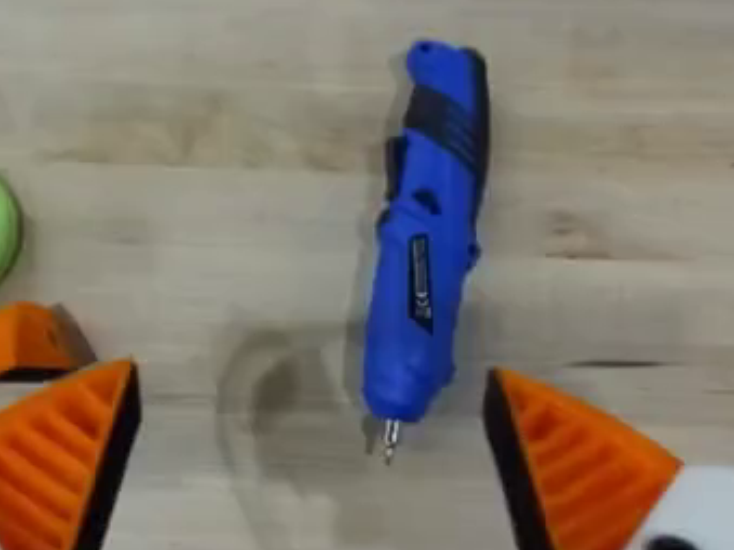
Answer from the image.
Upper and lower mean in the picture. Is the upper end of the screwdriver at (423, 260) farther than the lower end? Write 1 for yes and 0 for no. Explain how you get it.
Ends: upper (463, 44); lower (385, 463)
Axis, lower to upper (right, down, forward): [0.18, -0.97, 0.19]
Result: 1
